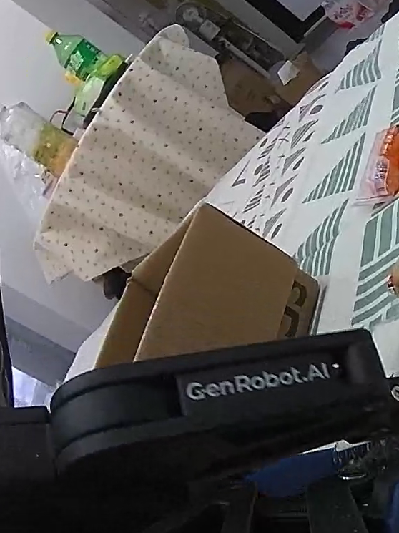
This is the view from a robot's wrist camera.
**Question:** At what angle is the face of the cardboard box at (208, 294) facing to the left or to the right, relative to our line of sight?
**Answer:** To the right by 22°.

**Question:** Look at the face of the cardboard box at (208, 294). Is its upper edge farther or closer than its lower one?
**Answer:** Farther.

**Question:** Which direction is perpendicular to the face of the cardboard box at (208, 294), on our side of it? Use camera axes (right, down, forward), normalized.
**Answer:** [0.35, -0.34, -0.87]

